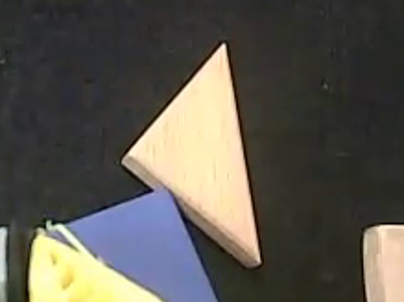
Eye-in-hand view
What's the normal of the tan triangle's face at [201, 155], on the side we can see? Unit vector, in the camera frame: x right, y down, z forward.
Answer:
[0.28, -0.30, -0.91]
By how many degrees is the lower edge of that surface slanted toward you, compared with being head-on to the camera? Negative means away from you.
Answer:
18
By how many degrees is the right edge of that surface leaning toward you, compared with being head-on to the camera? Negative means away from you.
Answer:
-17
